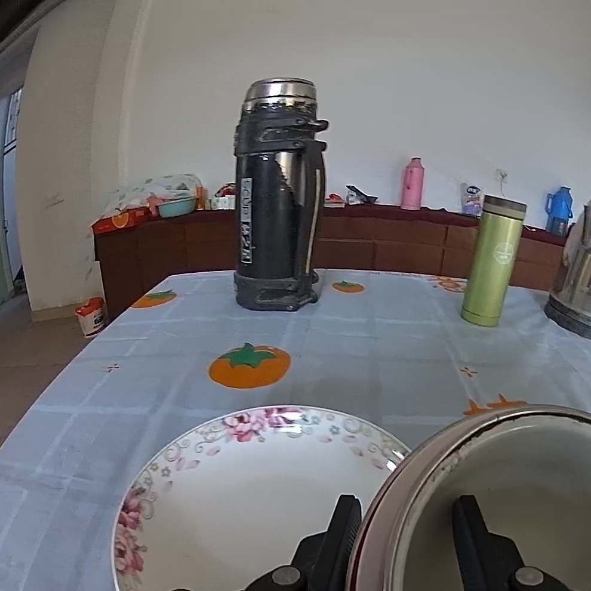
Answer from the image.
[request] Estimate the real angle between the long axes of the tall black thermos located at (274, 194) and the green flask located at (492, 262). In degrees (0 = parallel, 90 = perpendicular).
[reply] 3 degrees
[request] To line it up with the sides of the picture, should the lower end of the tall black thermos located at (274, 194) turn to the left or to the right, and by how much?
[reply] turn it 2 degrees right
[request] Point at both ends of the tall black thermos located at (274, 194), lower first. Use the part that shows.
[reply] (276, 312) and (283, 77)
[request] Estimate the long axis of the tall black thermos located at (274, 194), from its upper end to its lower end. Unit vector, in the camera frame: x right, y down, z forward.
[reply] [0.04, 0.95, 0.31]
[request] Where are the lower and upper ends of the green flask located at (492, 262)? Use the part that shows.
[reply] (477, 326) and (506, 198)
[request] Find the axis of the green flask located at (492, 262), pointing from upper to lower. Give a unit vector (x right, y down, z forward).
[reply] [-0.01, 0.95, 0.31]
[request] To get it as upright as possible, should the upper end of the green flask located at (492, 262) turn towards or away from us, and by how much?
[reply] turn it 2 degrees towards us
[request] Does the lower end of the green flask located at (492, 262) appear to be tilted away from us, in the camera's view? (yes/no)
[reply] yes
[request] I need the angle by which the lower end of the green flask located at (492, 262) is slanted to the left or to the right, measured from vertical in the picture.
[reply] 13 degrees left
